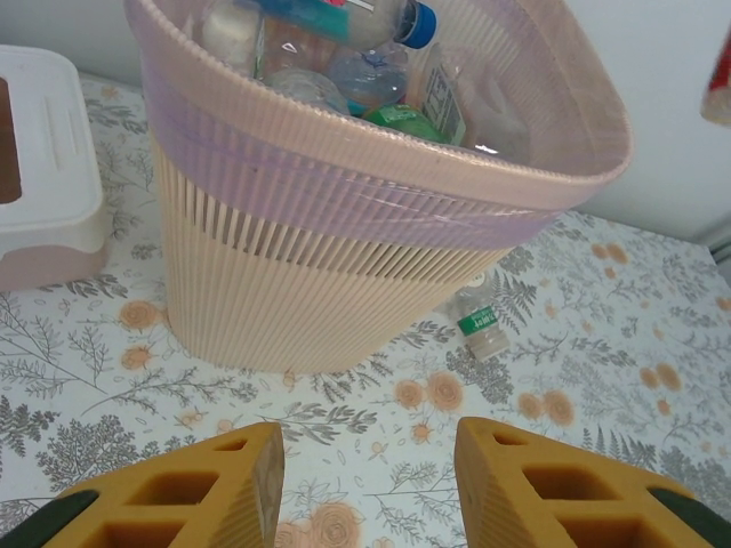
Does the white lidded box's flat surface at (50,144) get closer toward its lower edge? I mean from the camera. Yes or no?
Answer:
Yes
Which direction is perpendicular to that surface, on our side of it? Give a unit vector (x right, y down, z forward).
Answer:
x=0.37, y=-0.50, z=-0.78
